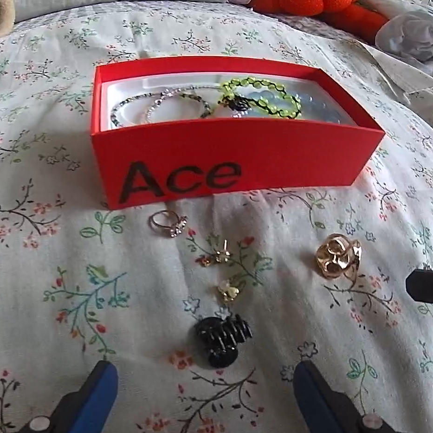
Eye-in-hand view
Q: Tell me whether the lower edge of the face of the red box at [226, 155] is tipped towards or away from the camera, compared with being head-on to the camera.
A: Away.
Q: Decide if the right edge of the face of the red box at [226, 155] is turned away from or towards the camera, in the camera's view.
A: Away.
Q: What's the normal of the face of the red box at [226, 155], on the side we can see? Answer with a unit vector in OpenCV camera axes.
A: [0.26, 0.78, -0.57]
